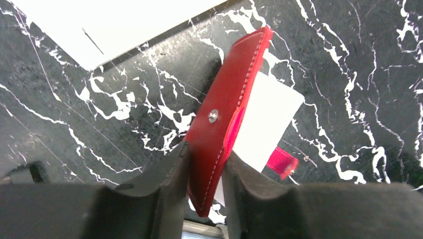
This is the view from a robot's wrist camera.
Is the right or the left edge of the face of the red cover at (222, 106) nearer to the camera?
right

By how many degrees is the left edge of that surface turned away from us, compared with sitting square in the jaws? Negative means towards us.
55

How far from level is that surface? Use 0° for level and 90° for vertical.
83°

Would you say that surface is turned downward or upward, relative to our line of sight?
up

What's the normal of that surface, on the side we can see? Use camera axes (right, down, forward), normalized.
[-0.81, -0.39, -0.44]

